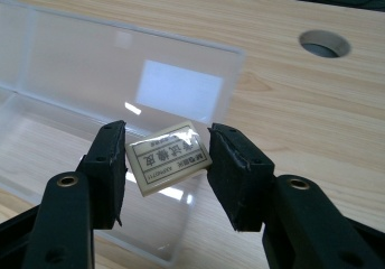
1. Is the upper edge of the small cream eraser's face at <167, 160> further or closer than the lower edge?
further
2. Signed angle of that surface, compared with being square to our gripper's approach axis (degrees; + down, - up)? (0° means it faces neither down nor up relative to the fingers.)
-43
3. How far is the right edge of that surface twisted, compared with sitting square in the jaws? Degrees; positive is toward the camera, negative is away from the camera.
-3
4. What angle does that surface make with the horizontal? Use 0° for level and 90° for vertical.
12°
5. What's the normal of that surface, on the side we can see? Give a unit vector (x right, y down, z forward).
(0.22, -0.42, -0.88)
